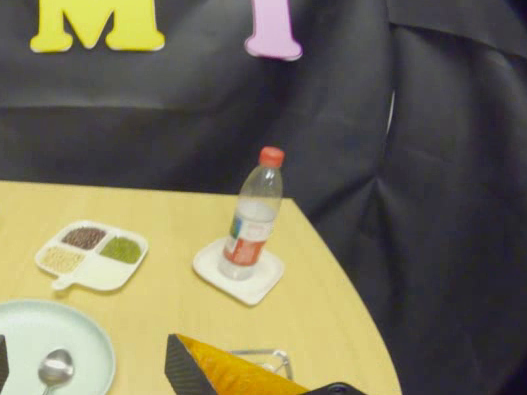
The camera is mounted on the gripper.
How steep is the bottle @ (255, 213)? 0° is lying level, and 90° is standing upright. 83°.
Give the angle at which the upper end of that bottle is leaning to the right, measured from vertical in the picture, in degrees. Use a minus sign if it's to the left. 19
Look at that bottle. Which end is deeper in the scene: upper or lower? The lower end.
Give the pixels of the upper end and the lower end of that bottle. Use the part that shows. (274, 147) and (229, 278)
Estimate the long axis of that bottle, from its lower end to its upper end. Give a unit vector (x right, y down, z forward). x=0.27, y=-0.92, z=-0.29
